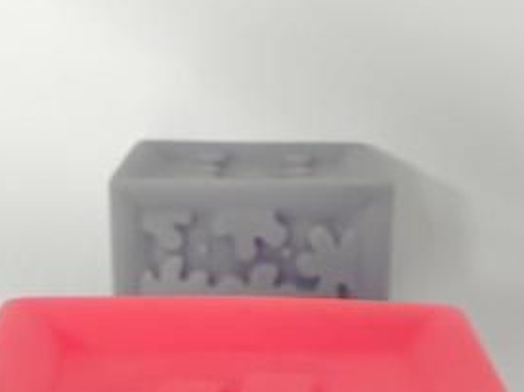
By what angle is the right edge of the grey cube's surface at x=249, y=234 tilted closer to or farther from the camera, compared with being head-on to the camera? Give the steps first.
Normal (right, down, forward): (0.01, 0.16, -0.99)
Result: 0°

